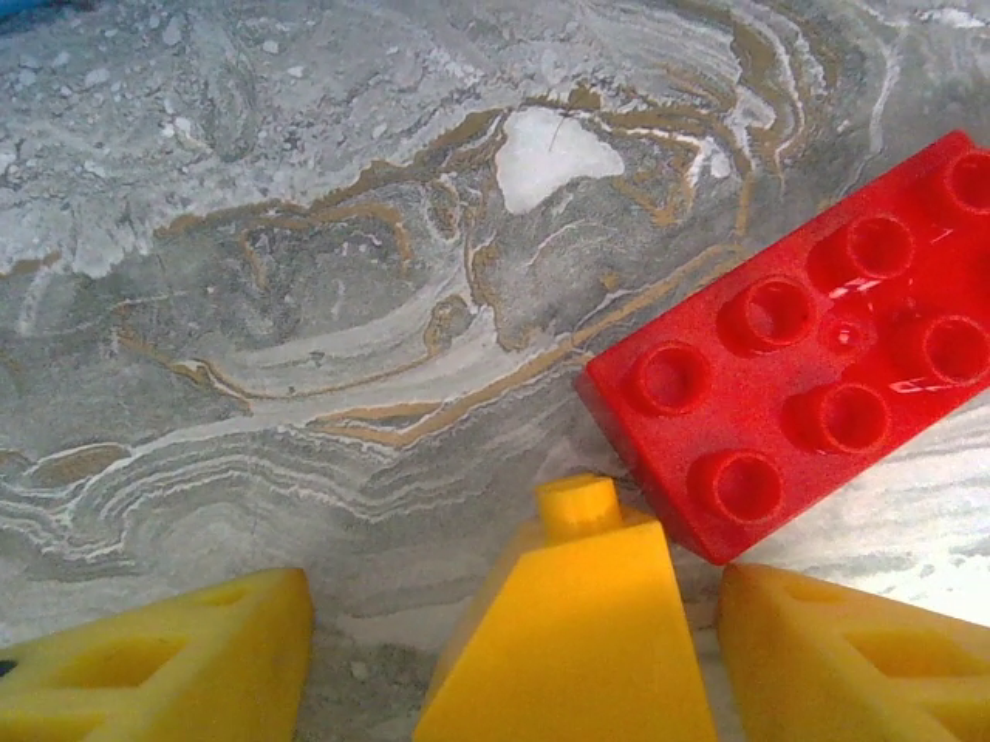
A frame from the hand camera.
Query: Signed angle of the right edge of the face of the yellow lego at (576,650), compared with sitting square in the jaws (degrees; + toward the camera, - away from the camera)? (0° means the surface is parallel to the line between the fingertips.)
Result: 2
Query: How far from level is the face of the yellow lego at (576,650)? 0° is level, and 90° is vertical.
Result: 2°
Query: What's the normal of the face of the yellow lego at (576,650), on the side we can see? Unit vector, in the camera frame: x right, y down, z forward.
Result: (-0.06, -0.14, -0.99)
